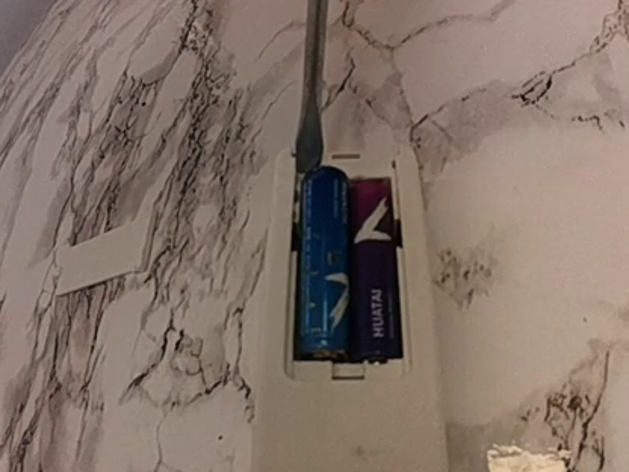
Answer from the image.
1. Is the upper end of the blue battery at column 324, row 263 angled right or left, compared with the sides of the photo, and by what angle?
Right by 1°.
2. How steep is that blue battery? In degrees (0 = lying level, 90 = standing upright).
1°.
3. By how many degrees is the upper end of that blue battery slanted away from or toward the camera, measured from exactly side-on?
Away by 30°.
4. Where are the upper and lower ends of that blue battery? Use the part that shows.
column 326, row 167 and column 323, row 359
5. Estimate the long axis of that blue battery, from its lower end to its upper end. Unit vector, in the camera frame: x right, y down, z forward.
(0.03, -0.85, 0.53)
